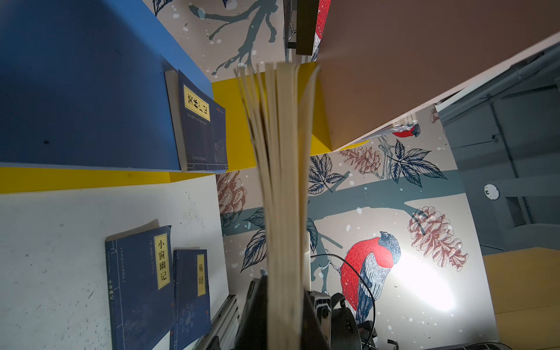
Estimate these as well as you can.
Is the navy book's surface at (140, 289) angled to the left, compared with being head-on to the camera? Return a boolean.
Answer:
false
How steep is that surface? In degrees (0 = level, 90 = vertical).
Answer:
5 degrees
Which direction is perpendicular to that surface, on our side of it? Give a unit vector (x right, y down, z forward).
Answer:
[0.98, -0.17, -0.11]
